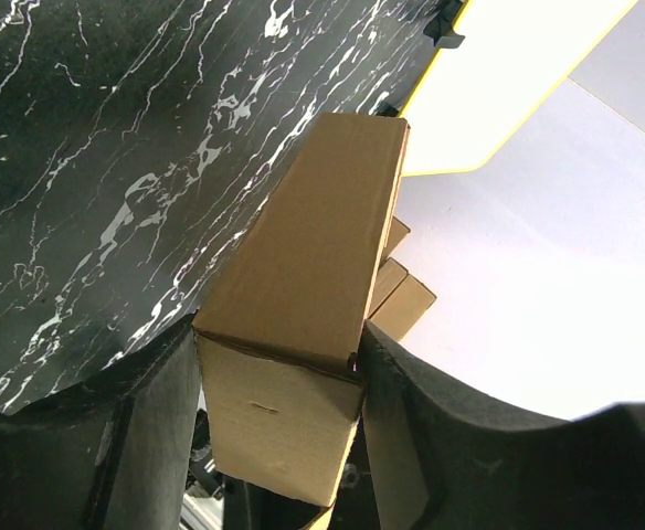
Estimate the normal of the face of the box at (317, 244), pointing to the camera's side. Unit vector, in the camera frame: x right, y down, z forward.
[0.09, -0.73, -0.68]
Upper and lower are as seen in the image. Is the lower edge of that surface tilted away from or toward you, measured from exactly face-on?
Toward.
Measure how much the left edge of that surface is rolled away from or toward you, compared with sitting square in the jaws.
2° toward.
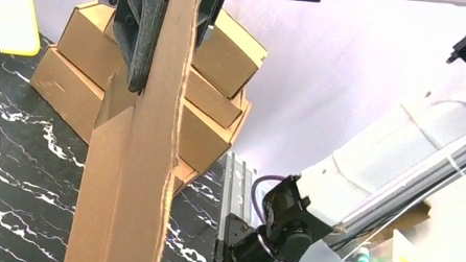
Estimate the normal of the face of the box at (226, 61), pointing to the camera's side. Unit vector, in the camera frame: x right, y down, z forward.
[-0.16, 0.32, -0.93]
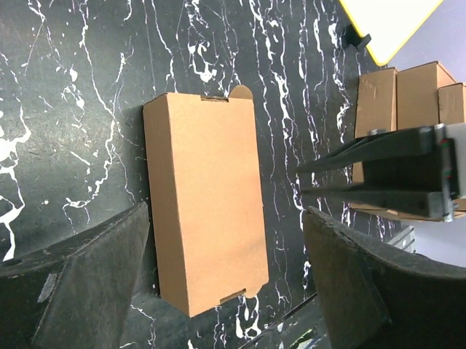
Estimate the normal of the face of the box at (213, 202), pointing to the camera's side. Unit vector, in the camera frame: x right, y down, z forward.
[0.66, -0.04, -0.75]
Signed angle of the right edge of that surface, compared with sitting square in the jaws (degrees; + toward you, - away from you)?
-41
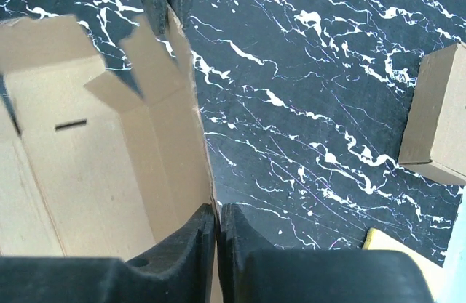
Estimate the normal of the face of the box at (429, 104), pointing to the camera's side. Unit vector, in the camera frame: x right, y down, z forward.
[-0.88, -0.36, -0.32]
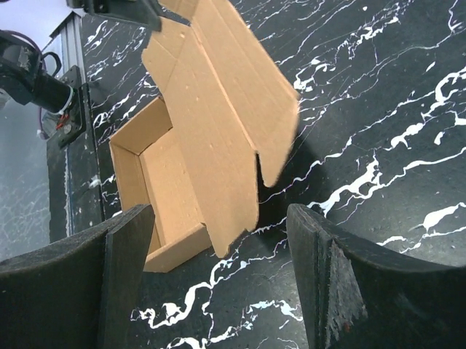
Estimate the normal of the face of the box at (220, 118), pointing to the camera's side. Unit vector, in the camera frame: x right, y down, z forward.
[-0.86, 0.01, -0.51]
